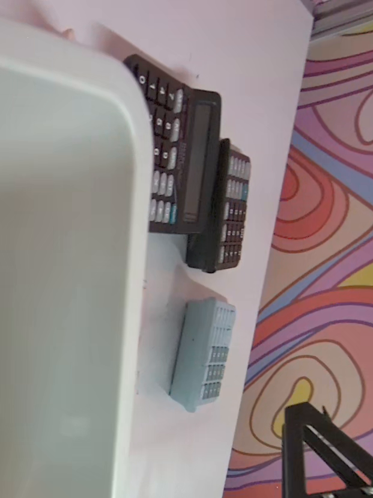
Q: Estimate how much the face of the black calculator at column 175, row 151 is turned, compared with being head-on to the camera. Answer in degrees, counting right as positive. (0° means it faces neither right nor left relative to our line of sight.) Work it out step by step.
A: Normal (right, down, forward): x=0.92, y=0.03, z=-0.39
Result: 65
